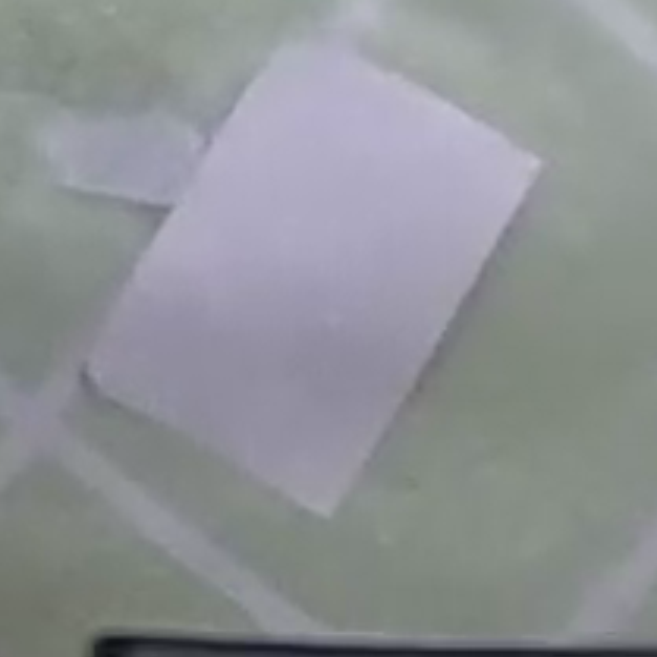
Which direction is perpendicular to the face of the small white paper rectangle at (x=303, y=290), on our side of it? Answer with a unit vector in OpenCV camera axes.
(-0.09, 0.06, -0.99)
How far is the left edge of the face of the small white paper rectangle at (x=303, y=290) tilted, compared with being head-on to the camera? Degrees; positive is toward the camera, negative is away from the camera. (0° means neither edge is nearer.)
-6
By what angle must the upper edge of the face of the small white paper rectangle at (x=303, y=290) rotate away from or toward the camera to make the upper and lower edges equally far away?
turn it away from the camera by 3 deg
